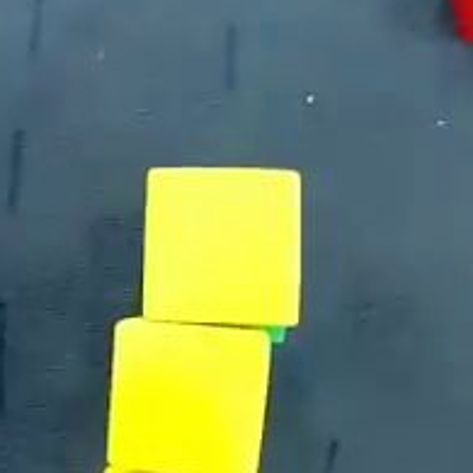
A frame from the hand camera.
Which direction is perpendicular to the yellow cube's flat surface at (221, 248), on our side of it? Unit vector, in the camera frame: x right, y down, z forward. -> [0.02, -0.15, -0.99]
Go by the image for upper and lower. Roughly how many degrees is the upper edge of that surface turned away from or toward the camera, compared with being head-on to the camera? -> 7° away
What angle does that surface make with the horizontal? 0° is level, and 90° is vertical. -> 0°
